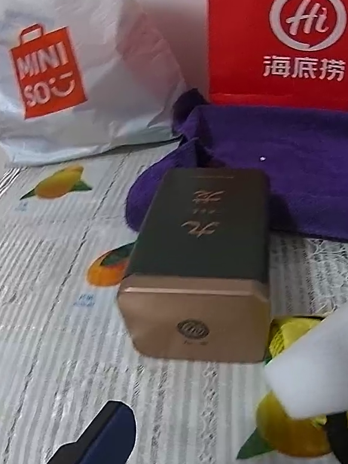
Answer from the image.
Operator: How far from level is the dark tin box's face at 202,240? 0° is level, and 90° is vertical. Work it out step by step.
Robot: Normal (right, down, forward): [-0.13, -0.77, -0.63]
Up: [-0.13, -0.77, -0.62]
Result: 0°
